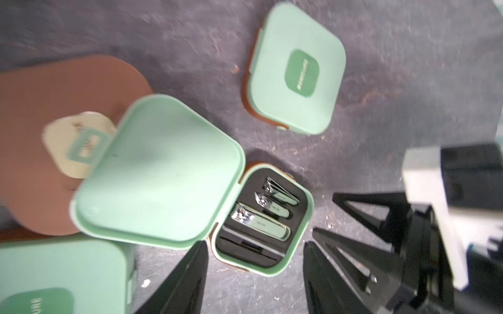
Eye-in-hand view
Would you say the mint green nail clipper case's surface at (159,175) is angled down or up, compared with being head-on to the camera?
down

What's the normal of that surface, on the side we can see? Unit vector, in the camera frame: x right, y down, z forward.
(0.47, 0.20, -0.86)

